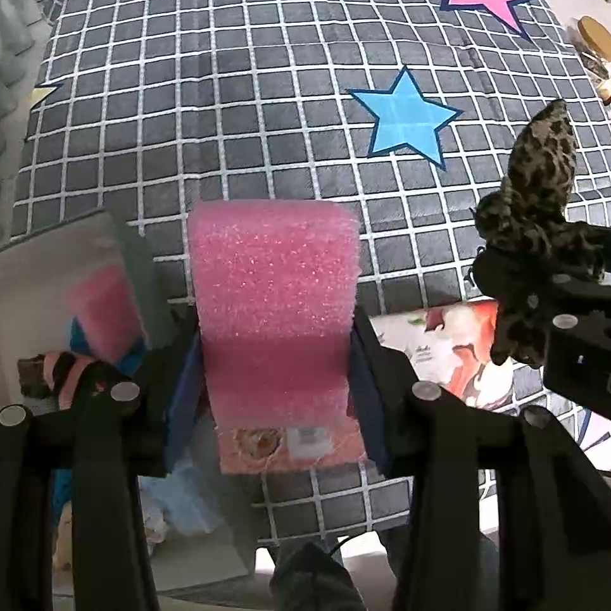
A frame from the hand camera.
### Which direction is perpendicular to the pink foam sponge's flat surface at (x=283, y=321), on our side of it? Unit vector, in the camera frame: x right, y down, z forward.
(0.13, 0.49, -0.86)

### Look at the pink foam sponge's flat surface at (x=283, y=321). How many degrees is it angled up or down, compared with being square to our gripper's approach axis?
Down by 1°.

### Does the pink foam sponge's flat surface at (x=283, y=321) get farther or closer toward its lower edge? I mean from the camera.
Farther.

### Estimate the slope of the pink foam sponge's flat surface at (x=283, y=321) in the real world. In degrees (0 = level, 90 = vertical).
33°.

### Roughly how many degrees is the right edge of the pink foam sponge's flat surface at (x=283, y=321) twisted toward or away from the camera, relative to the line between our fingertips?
Away from the camera by 3°.

